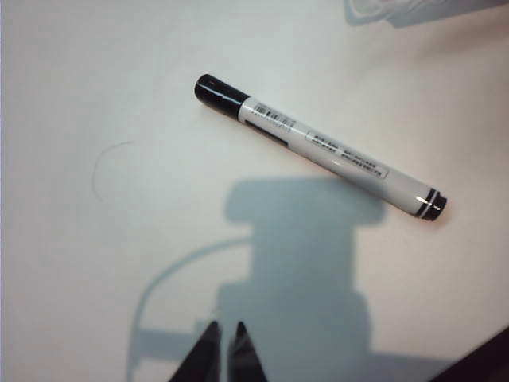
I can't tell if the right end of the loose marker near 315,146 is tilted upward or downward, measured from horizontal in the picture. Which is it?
Down.
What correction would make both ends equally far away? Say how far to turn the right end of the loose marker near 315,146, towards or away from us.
Turn it away from us by 13°.
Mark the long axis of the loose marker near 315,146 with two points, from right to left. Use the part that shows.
442,212 and 196,83
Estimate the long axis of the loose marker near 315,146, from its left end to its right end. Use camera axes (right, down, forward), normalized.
(0.82, 0.49, -0.29)
